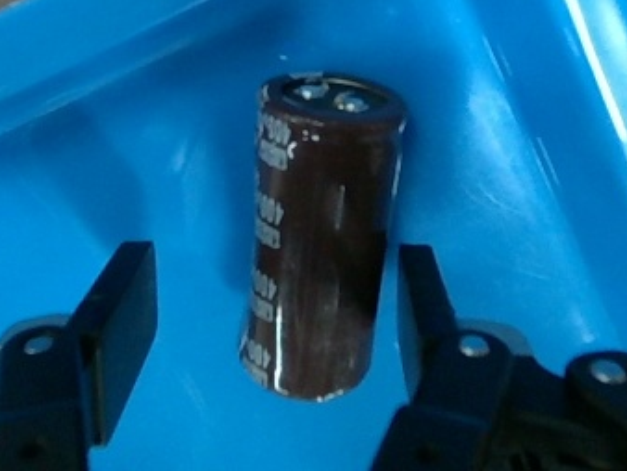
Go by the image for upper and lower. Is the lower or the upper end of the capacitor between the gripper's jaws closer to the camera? the upper end
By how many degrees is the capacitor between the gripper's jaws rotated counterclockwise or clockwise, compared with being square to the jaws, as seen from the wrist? clockwise by 5 deg
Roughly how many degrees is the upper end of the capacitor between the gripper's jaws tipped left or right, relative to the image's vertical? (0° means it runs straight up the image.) right by 5 deg
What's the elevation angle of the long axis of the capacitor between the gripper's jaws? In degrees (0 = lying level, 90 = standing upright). 1 deg
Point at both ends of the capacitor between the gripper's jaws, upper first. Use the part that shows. (329, 74) and (303, 400)
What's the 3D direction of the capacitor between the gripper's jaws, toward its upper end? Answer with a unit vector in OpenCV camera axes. [0.07, -0.87, -0.49]
